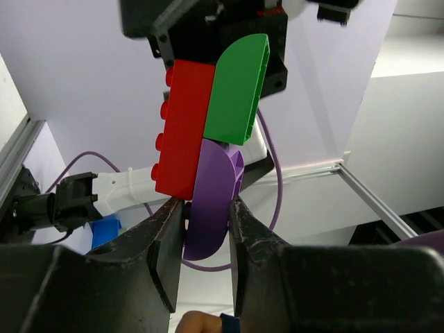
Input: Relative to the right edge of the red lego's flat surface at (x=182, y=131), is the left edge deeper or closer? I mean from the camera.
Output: Deeper
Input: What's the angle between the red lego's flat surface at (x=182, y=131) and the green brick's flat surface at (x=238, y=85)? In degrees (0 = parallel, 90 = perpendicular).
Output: 3 degrees
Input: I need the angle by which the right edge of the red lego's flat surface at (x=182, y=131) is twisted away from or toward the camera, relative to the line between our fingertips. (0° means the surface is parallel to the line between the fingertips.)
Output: 7 degrees toward
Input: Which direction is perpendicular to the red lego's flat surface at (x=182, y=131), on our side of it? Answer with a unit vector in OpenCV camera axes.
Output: [-0.11, 0.22, -0.97]
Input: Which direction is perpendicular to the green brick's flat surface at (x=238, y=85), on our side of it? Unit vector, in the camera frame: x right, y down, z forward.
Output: [-0.15, 0.24, -0.96]
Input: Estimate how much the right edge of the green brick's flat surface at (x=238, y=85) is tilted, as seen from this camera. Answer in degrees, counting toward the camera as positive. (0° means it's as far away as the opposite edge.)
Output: 5
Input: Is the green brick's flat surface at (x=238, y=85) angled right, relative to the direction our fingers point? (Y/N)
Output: N
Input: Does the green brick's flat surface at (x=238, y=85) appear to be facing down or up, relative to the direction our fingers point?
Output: Up
